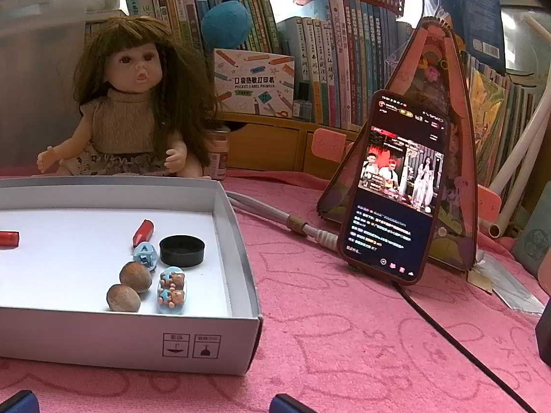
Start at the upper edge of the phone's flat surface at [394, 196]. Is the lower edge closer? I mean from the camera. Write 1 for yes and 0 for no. 1
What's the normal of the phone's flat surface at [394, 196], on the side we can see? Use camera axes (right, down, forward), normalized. (-0.10, -0.23, -0.97)
